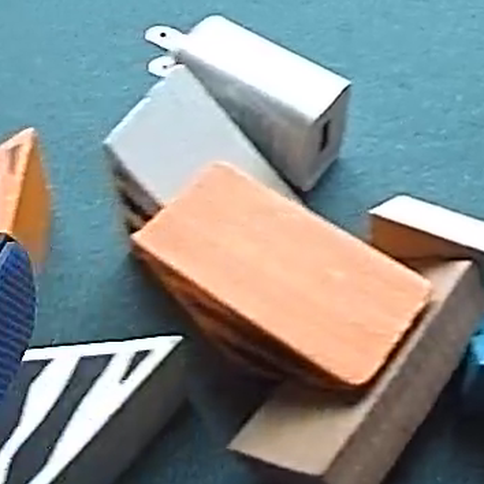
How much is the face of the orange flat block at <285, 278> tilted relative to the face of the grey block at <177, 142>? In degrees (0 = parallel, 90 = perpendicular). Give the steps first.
Normal (right, down, forward): [0.00, -0.55, -0.83]
Other normal: [0.58, -0.13, -0.81]
Result: 42°
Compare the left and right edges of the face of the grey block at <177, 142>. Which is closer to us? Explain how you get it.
Normal (right, down, forward): [0.58, -0.13, -0.81]
Result: the left edge
